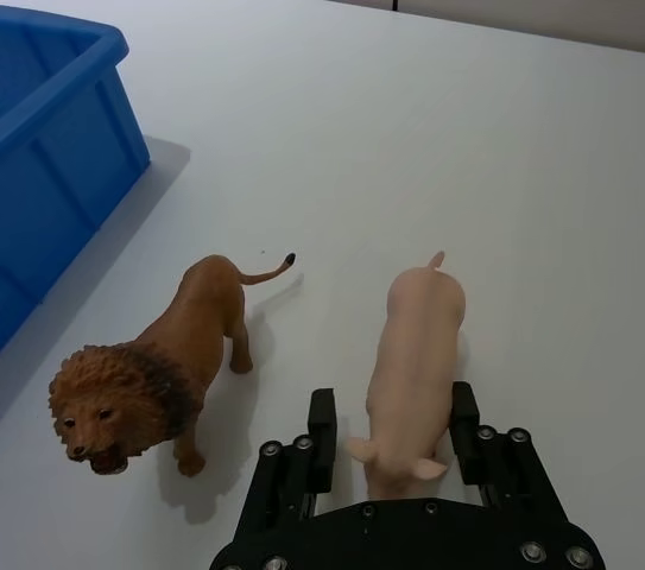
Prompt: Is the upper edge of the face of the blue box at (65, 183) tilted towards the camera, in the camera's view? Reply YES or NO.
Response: YES

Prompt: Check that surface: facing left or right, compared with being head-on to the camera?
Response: Right

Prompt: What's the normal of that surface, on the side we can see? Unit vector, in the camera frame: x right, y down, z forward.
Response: (0.96, 0.22, -0.14)

